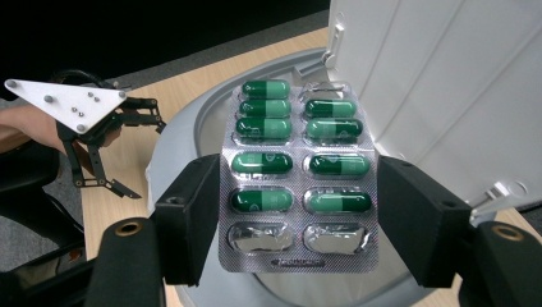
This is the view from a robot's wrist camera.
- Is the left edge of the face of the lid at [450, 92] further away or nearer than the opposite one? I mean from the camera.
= Further away.
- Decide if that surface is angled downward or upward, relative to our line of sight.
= Down.
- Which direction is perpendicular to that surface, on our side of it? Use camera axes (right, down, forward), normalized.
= [-0.90, 0.36, -0.25]
